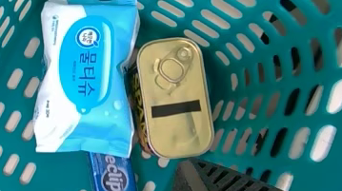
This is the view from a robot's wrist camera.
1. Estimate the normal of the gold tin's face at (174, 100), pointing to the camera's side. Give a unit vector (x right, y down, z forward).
[0.27, -0.14, -0.95]
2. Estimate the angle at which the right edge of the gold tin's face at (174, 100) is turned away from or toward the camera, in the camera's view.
away from the camera by 16 degrees
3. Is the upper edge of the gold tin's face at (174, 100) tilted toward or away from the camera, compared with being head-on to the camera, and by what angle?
away from the camera by 8 degrees
